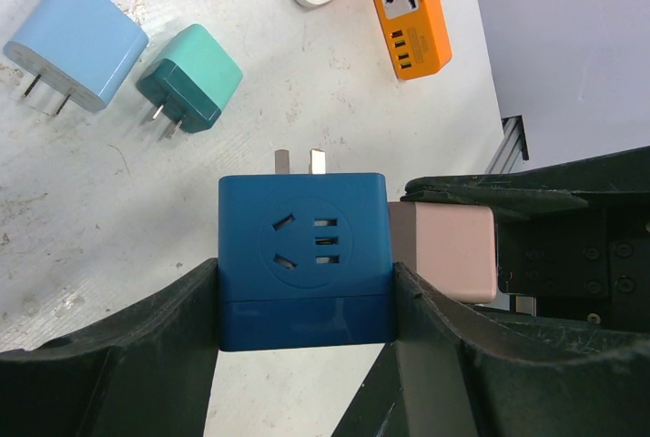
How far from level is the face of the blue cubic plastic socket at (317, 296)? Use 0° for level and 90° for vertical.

45 degrees

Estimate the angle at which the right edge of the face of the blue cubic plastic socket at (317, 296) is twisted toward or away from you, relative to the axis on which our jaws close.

5 degrees away from me

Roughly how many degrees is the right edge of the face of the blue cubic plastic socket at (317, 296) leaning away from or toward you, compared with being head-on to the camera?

4 degrees away from me

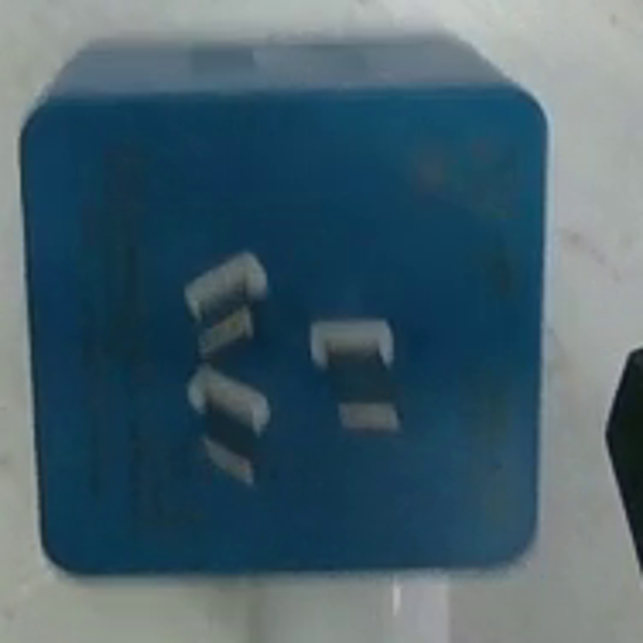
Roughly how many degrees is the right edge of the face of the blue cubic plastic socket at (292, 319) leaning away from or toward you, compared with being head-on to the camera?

3 degrees away from me

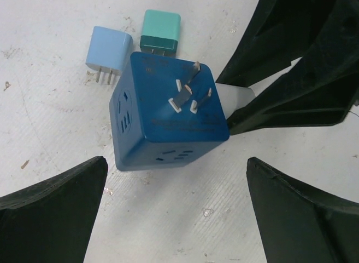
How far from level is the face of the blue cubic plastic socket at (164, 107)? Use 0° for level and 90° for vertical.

33 degrees

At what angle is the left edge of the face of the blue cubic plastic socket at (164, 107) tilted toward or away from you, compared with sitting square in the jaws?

28 degrees toward me

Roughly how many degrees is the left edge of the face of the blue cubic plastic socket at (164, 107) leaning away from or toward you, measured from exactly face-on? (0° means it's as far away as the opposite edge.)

27 degrees toward me

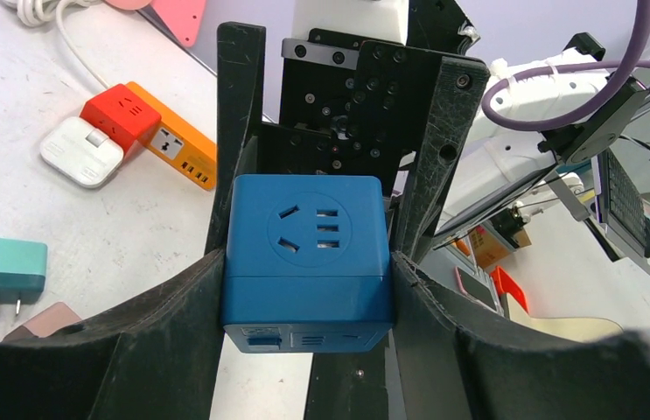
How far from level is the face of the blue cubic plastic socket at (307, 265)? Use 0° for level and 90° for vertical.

44 degrees

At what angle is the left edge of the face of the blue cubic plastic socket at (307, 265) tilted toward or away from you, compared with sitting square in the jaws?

4 degrees toward me

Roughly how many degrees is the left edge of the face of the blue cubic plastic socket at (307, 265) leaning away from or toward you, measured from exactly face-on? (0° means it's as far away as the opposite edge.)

1 degree toward me

